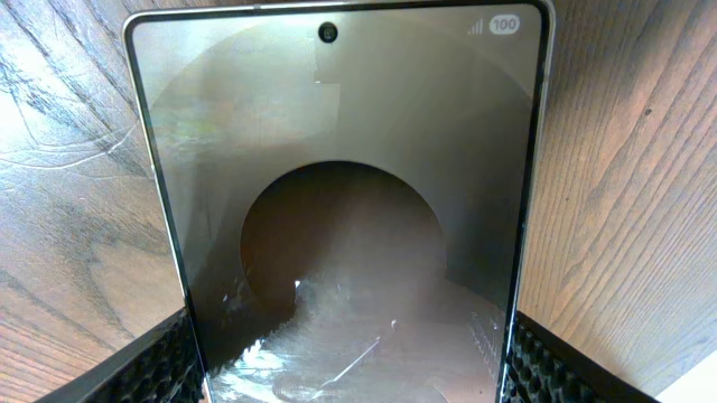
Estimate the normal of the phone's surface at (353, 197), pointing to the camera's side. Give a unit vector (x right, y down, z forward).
[-0.04, 0.31, -0.95]
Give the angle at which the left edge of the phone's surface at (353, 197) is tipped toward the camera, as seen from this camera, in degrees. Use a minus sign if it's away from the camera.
-3
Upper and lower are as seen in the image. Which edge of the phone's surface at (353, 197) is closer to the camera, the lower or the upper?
The upper edge.
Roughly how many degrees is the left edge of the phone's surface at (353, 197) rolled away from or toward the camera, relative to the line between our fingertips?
Away from the camera by 2 degrees.
